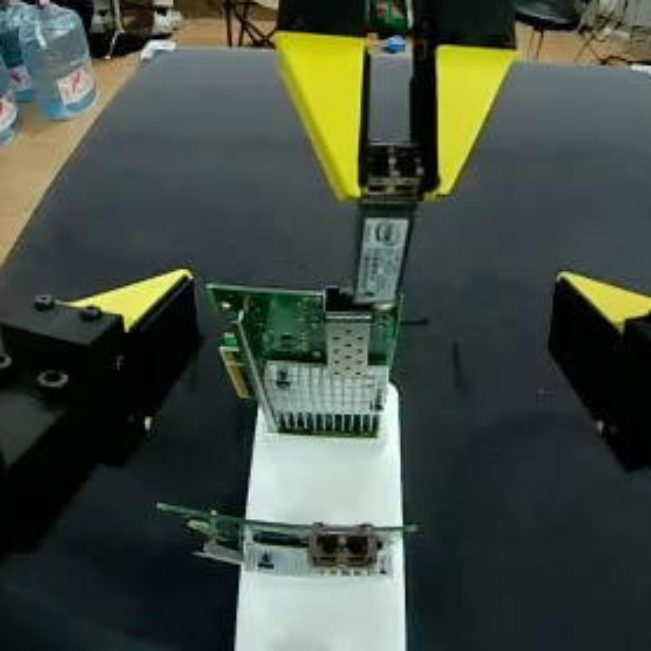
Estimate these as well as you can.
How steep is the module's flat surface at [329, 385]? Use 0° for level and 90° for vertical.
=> 88 deg
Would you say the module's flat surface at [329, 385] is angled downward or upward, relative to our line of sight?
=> Downward
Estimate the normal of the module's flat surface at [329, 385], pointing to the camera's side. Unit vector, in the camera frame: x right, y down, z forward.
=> [-0.06, 0.84, -0.53]
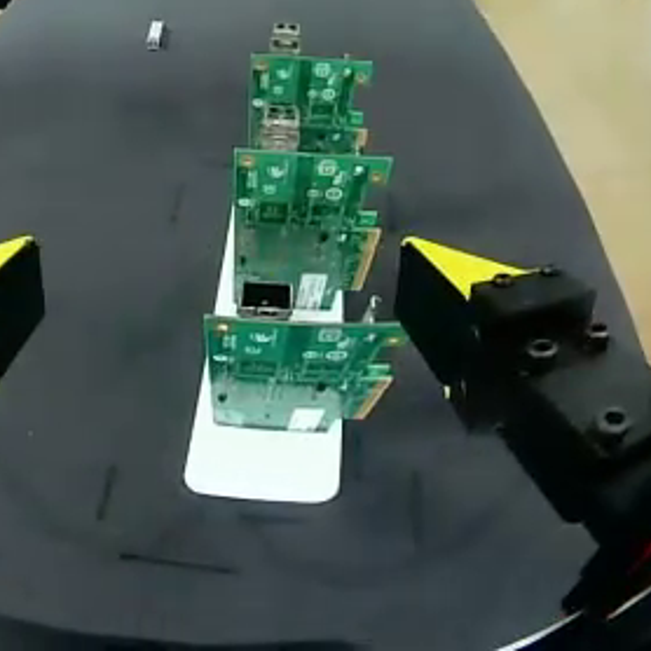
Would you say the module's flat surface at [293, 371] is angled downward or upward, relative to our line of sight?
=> Downward
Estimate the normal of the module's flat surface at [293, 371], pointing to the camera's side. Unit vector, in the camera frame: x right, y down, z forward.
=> [-0.01, 0.88, -0.47]
